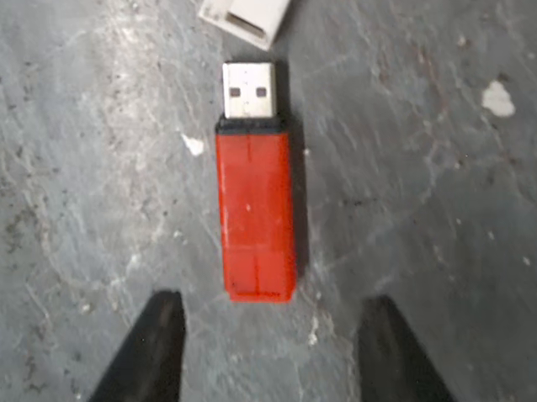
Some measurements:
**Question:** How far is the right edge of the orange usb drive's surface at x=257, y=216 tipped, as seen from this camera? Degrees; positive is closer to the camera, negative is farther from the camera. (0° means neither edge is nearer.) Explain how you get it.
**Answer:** Normal (right, down, forward): x=-0.13, y=0.39, z=-0.91
Result: 10

